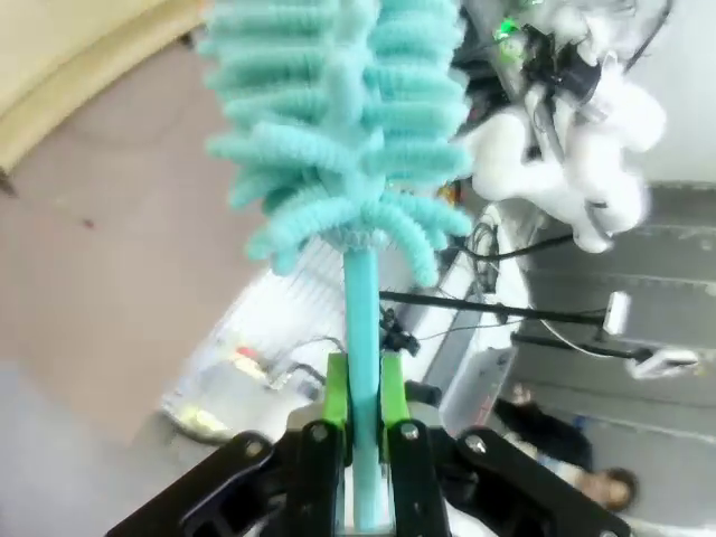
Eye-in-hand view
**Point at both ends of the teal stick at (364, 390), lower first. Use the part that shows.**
(368, 530) and (360, 250)

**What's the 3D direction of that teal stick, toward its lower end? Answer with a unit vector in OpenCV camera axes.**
(0.03, 0.97, 0.23)

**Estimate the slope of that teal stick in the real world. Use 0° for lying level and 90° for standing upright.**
5 degrees

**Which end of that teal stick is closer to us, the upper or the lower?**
the upper end

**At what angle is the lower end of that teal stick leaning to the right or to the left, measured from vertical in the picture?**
to the right by 2 degrees

